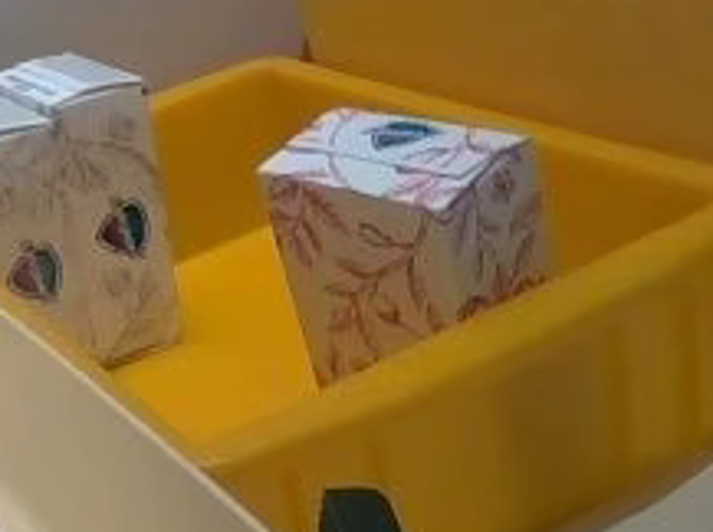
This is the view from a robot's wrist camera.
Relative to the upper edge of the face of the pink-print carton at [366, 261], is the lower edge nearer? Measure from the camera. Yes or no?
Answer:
no
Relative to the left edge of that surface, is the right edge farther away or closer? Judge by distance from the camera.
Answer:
closer
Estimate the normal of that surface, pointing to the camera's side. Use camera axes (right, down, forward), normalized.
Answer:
(-0.62, 0.49, -0.61)
